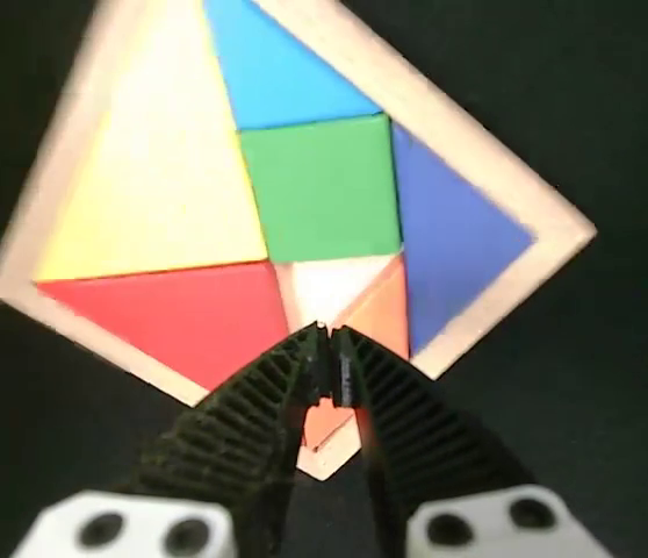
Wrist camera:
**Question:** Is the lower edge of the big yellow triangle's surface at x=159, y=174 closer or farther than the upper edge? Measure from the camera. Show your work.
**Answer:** Normal (right, down, forward): (-0.11, 0.42, -0.90)
Result: Farther.

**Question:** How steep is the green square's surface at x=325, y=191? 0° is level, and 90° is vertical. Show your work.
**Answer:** Normal (right, down, forward): (-0.13, 0.42, -0.90)
Up: (-0.09, 0.44, -0.89)
Result: 2 degrees.

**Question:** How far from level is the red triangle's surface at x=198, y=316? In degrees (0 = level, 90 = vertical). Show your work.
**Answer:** Normal (right, down, forward): (-0.12, 0.46, -0.88)
Up: (-0.09, 0.44, -0.89)
Result: 2 degrees.

